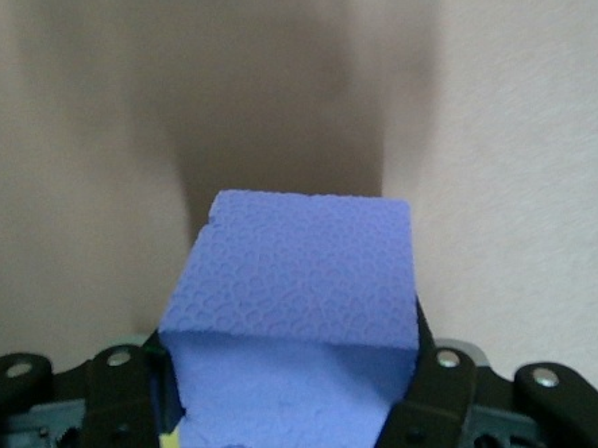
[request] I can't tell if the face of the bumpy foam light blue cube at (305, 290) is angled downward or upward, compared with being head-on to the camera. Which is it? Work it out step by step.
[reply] Normal (right, down, forward): x=0.00, y=-0.77, z=-0.64
Result: Up
